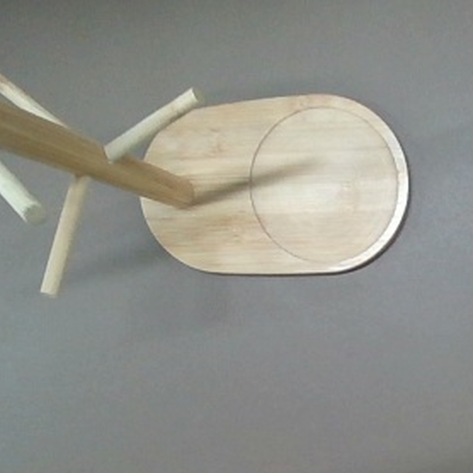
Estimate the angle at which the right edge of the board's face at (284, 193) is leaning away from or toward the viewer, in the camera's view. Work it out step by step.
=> Normal (right, down, forward): x=-0.37, y=-0.08, z=-0.92
Result: 18 deg toward
